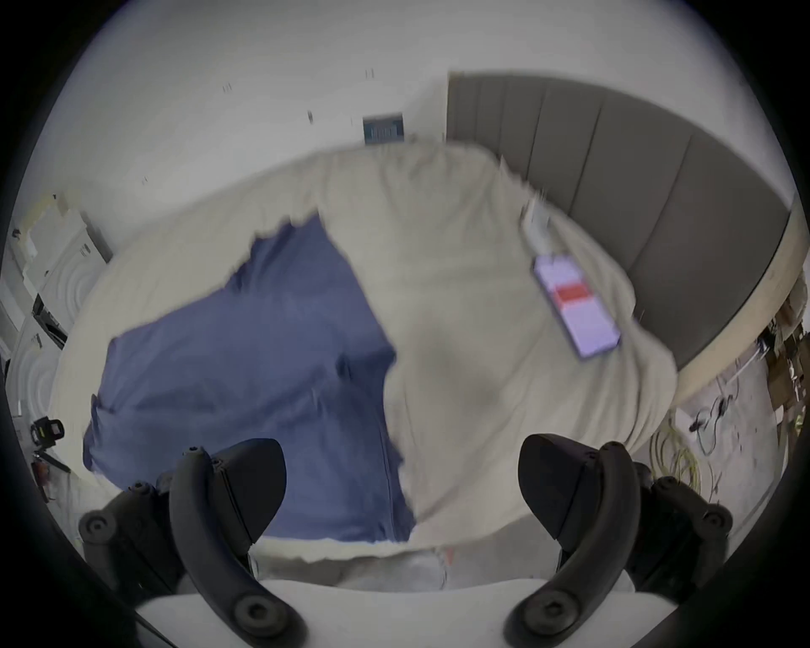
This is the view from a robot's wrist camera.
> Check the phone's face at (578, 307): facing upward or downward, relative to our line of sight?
Upward.
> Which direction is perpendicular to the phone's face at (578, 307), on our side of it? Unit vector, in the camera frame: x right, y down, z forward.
x=-0.16, y=-0.53, z=-0.83
